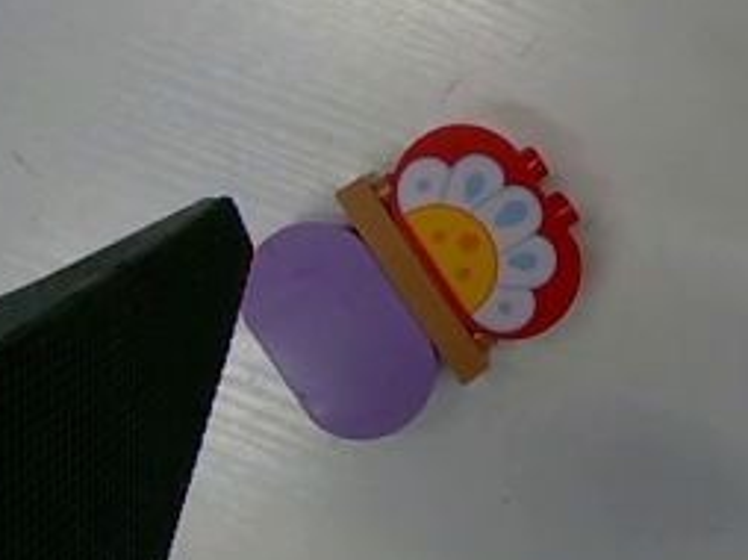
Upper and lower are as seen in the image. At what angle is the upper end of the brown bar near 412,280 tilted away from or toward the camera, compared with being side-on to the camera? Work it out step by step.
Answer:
Ends: upper 347,185; lower 477,377
Axis, lower to upper (right, down, forward): [-0.56, -0.83, -0.05]
Result: toward the camera by 4 degrees
